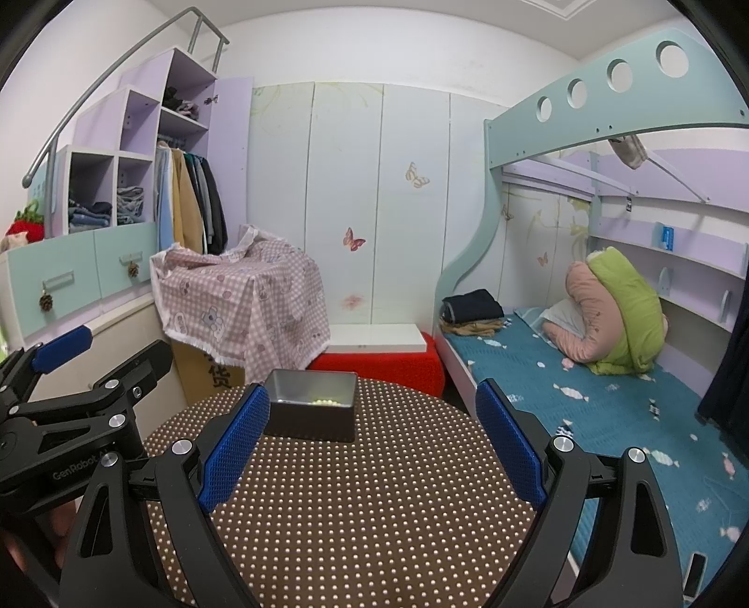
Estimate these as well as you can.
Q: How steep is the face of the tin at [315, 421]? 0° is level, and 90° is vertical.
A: 90°.
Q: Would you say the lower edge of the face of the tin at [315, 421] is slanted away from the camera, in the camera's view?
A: Yes.
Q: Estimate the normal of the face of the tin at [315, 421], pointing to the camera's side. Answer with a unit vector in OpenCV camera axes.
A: (0.00, 0.29, -0.96)
